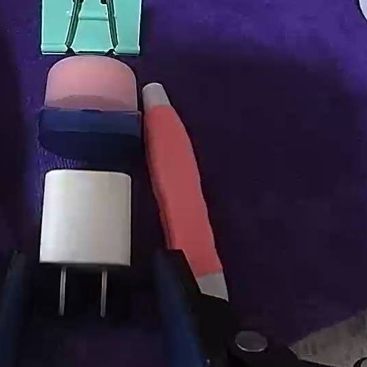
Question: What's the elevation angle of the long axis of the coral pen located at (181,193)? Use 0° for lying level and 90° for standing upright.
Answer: 3 degrees

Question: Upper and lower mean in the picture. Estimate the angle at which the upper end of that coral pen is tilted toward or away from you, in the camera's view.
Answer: 18 degrees away from me

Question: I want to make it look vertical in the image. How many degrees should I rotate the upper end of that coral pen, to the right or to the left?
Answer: turn it 17 degrees to the right

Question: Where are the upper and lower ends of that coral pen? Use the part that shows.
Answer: (147,84) and (212,302)

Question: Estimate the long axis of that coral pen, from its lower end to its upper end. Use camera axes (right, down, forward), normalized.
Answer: [-0.28, -0.91, 0.30]

